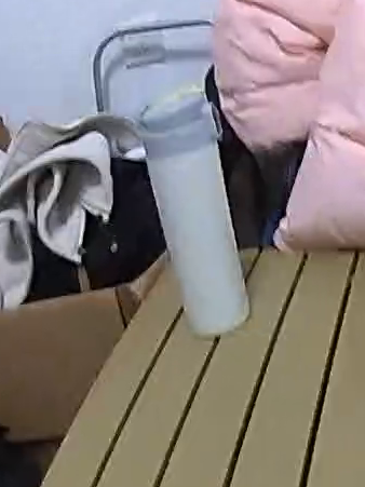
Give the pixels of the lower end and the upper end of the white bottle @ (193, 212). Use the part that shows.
(224, 332) and (168, 91)
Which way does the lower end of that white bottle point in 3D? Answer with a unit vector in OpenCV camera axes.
(0.26, 0.88, 0.40)
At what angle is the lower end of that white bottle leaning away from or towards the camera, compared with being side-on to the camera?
Away by 22°.
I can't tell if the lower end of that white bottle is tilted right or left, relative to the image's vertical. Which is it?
Right.
